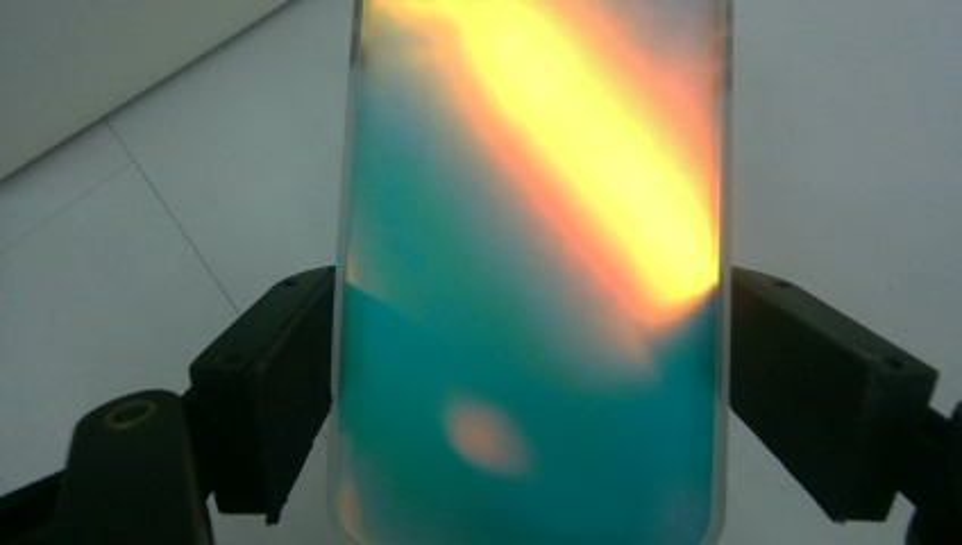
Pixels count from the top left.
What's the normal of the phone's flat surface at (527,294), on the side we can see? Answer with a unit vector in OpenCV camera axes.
x=-0.01, y=-0.07, z=-1.00
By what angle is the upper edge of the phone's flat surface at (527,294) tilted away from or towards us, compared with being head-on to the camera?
away by 1°
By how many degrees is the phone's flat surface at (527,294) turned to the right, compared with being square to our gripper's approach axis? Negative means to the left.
-1
